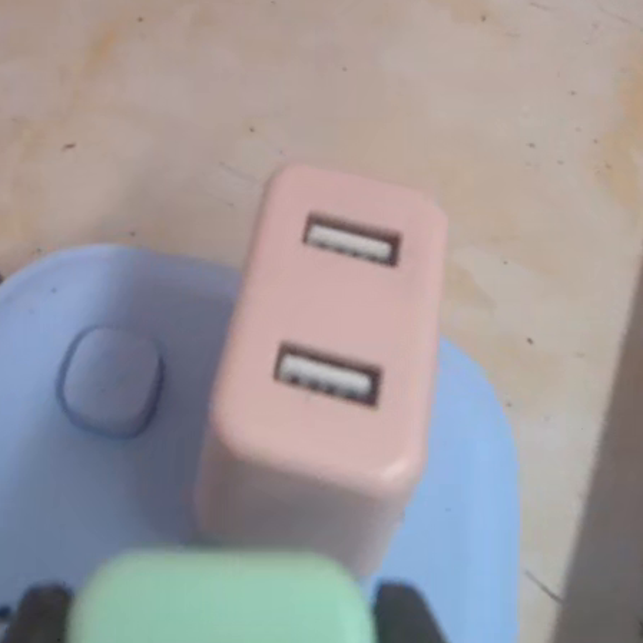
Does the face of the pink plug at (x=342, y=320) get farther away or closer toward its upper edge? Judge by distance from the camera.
farther away
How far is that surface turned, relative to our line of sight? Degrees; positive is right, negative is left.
9
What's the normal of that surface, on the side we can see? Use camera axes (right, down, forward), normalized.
[0.12, -0.45, -0.89]
